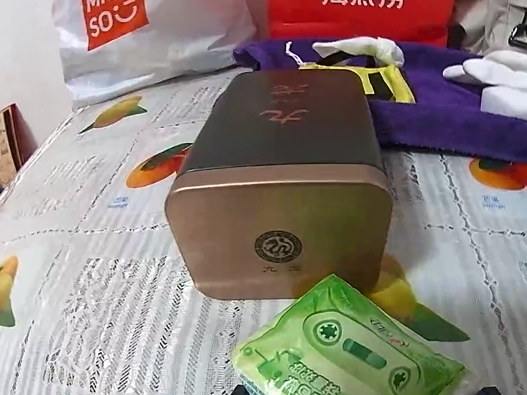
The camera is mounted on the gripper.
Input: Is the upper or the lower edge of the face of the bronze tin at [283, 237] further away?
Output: the lower edge
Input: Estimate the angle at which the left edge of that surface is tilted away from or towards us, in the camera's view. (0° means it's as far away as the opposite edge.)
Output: away from us by 2 degrees
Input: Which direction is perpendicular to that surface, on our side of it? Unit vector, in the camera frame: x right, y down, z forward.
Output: x=-0.08, y=0.58, z=-0.81
